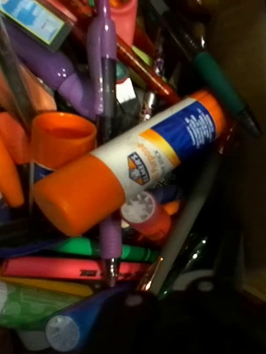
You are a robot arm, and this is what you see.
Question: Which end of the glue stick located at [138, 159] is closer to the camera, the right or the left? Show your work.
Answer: Ends: right [222, 107]; left [46, 216]
Axis, left to right (right, down, forward): [0.76, -0.53, 0.38]
Result: left

